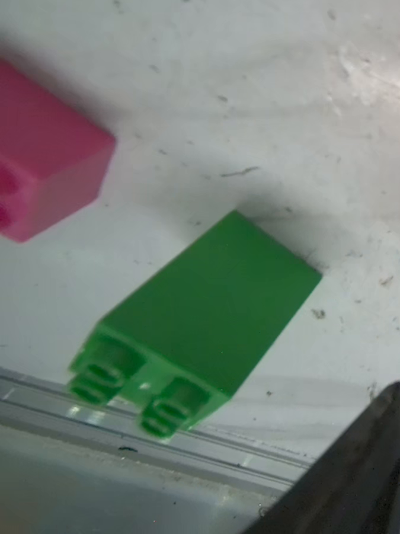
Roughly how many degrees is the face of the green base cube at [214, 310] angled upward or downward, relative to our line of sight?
Up by 20°.
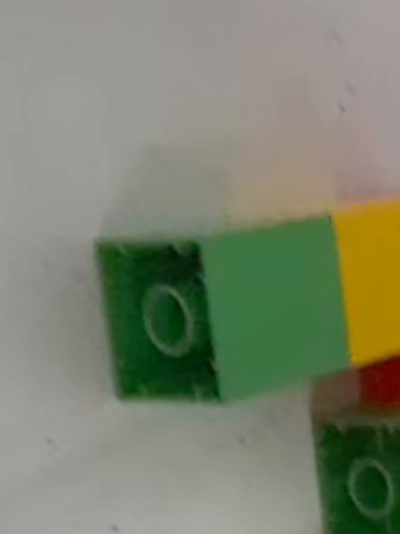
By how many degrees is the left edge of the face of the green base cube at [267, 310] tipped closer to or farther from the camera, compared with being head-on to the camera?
Closer by 47°.
